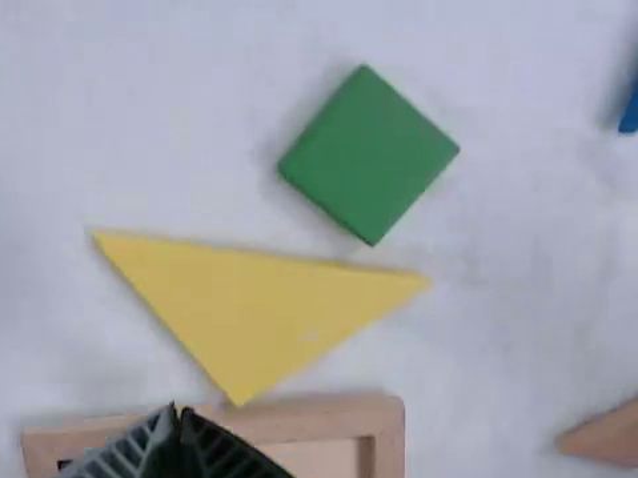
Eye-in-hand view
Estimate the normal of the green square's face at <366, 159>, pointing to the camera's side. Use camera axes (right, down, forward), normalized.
x=0.17, y=0.24, z=-0.96

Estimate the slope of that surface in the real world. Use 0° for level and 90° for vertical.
3°.

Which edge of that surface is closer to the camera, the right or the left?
Left.

